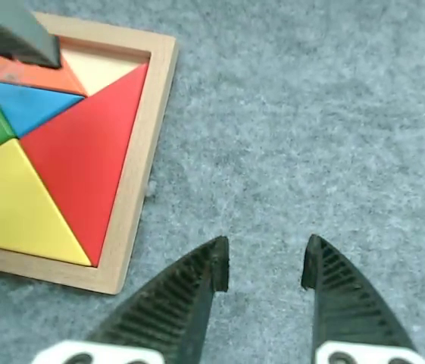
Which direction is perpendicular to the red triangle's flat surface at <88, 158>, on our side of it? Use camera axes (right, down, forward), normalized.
[-0.11, -0.14, -0.98]
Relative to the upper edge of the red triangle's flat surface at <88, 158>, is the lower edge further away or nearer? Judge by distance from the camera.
Nearer.
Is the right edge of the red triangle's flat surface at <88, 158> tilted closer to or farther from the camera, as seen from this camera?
Closer to the camera.
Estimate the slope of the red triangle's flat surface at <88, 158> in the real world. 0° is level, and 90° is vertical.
1°.
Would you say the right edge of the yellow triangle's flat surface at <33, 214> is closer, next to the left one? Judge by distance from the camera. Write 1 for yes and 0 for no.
1
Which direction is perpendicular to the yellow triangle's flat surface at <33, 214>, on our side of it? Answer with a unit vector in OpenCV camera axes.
[-0.11, -0.12, -0.99]
